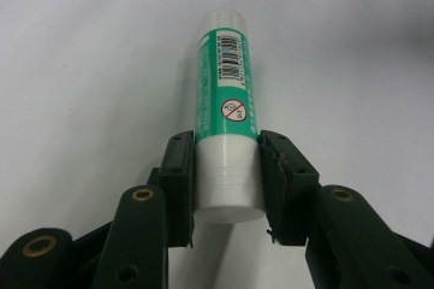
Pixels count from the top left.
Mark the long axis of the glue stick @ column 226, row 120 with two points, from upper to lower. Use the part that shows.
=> column 220, row 10 and column 231, row 223
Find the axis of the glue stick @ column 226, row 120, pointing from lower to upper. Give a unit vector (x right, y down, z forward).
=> (-0.02, -0.89, 0.46)
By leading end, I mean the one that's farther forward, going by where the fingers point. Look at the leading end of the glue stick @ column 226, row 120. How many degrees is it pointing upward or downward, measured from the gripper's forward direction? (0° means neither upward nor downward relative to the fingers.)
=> 45° up
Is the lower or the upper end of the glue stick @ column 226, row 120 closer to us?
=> lower
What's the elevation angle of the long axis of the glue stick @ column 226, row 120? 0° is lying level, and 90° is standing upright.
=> 1°
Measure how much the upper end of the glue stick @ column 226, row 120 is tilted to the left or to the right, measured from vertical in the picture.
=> 3° left
